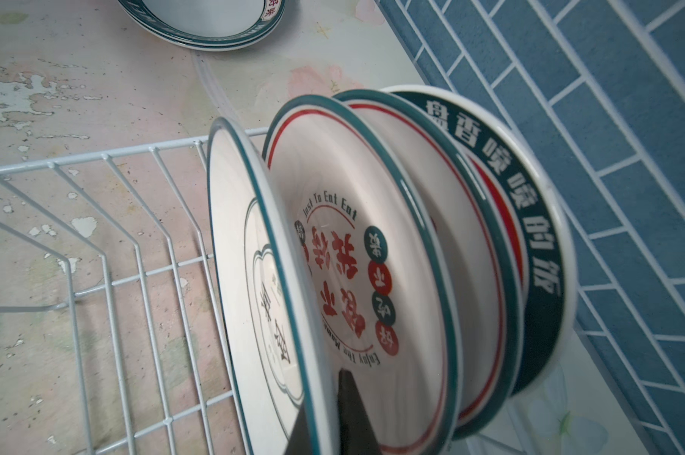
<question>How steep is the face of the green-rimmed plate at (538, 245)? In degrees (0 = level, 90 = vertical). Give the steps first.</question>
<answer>Normal (right, down, forward): (-0.72, 0.14, -0.68)
Up: (0.28, -0.30, -0.91)
Result: 68°.</answer>
